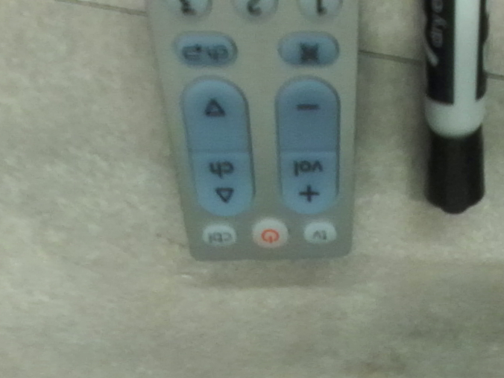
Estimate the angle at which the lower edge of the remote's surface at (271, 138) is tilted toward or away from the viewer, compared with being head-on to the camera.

35° away from the viewer

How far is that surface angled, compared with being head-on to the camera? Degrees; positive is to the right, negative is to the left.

0

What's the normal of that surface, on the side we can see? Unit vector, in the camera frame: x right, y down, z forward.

x=-0.02, y=0.62, z=-0.78

